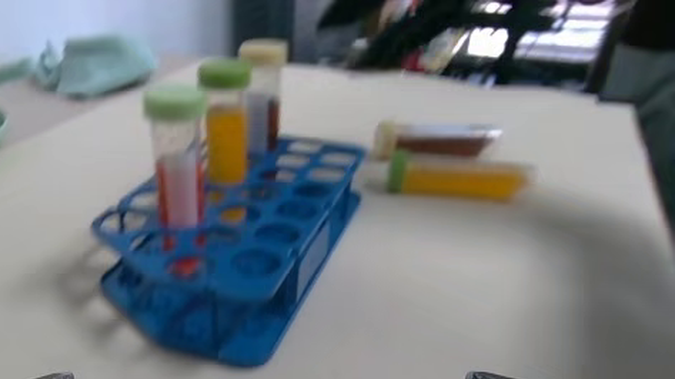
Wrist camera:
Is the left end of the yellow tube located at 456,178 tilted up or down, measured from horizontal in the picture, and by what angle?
up by 4°
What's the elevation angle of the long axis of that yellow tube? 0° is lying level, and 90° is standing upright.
0°
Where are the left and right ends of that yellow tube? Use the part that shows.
389,173 and 528,183
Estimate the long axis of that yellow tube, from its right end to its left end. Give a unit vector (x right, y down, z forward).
(-1.00, -0.10, -0.02)
